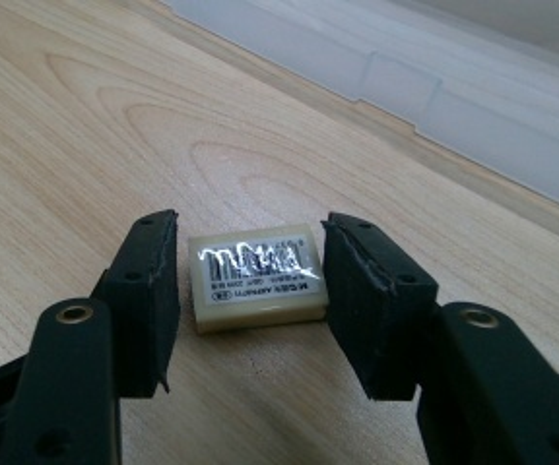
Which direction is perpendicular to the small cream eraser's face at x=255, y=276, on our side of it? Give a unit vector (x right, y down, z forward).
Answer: x=0.10, y=-0.47, z=-0.88
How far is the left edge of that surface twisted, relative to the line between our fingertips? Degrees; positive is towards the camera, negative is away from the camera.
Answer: -2
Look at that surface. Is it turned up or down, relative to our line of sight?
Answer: Up
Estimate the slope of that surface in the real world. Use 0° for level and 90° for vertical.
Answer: 2°
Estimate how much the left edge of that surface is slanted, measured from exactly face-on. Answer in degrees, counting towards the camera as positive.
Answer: 3
